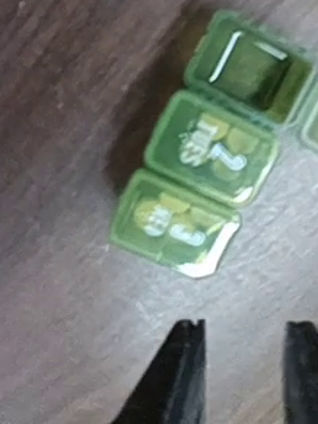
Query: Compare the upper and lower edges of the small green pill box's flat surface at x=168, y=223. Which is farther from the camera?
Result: The lower edge
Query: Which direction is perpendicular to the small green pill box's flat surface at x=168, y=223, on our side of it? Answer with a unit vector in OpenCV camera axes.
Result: (0.01, 0.38, -0.93)
